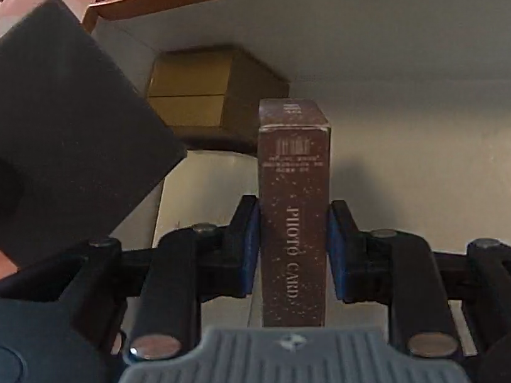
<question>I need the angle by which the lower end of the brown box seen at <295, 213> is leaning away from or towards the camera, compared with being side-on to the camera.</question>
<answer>away by 23°</answer>
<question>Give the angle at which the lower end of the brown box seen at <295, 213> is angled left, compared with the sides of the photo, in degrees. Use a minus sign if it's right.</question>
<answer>2</answer>
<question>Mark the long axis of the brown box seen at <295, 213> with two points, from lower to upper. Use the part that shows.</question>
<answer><292, 326> and <298, 99></answer>
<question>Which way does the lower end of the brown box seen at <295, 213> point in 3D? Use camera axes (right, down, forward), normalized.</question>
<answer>(-0.01, 0.95, 0.33)</answer>
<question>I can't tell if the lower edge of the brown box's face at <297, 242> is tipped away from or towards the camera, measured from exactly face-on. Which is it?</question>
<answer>away</answer>
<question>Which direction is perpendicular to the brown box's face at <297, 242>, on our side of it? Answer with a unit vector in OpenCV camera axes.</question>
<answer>(-0.09, 0.31, -0.95)</answer>
